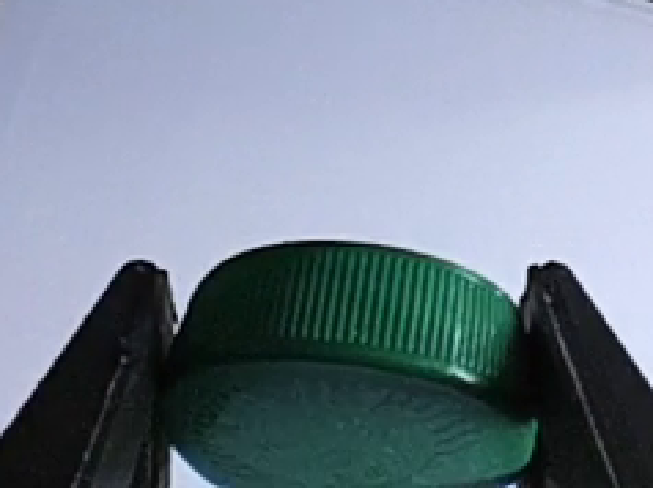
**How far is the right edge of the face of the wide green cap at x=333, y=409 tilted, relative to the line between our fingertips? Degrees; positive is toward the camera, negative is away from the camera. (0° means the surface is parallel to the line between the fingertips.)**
6

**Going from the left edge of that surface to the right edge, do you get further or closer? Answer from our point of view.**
closer

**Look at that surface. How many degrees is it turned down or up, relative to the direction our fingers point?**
down by 1 deg

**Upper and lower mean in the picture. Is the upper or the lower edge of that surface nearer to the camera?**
the upper edge

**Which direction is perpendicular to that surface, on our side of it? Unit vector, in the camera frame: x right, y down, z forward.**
(-0.12, 0.78, -0.61)

